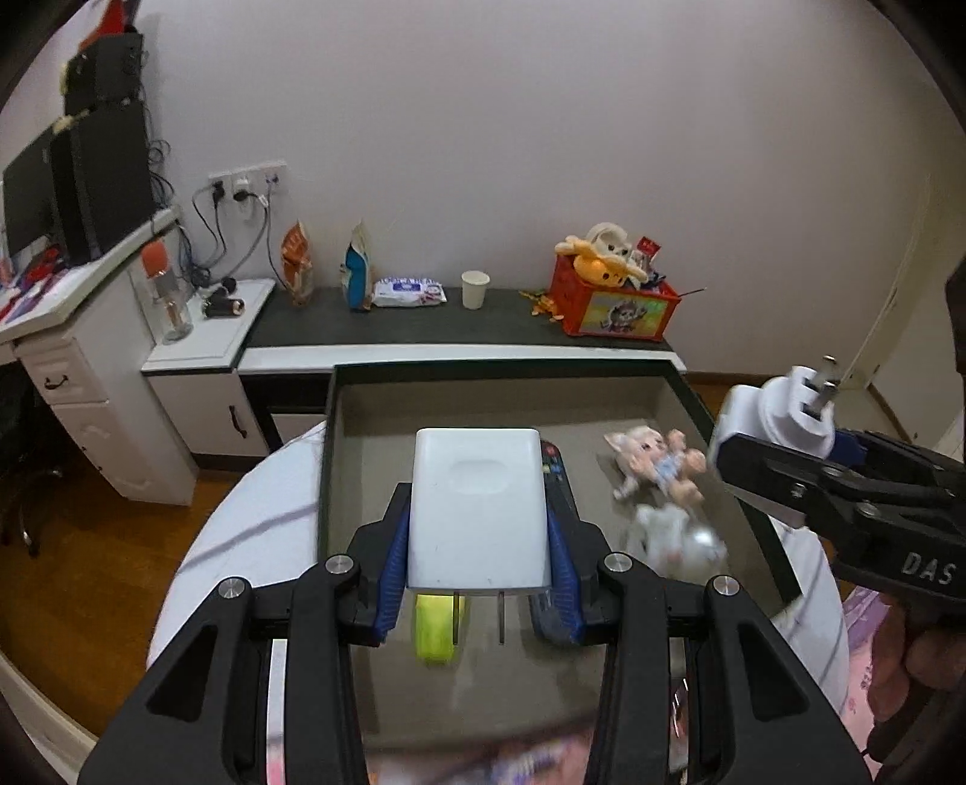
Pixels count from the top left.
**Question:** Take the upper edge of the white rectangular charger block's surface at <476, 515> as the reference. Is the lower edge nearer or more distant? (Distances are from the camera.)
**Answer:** nearer

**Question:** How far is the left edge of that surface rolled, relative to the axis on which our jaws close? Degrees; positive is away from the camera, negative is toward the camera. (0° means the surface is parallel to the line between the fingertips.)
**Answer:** -1

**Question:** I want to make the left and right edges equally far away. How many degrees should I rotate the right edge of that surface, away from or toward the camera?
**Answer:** turn it toward the camera by 2°

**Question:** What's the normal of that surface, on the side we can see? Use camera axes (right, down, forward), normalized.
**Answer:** (0.06, -0.54, -0.84)

